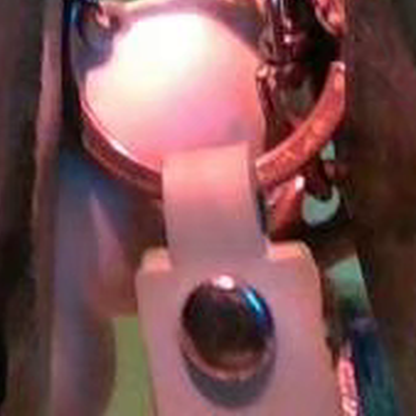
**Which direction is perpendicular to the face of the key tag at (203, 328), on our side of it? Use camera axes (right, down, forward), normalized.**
(-0.09, 0.10, -0.99)

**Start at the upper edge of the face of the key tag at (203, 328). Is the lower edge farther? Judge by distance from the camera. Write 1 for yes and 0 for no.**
1

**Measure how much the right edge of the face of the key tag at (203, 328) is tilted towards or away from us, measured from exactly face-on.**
towards by 6°

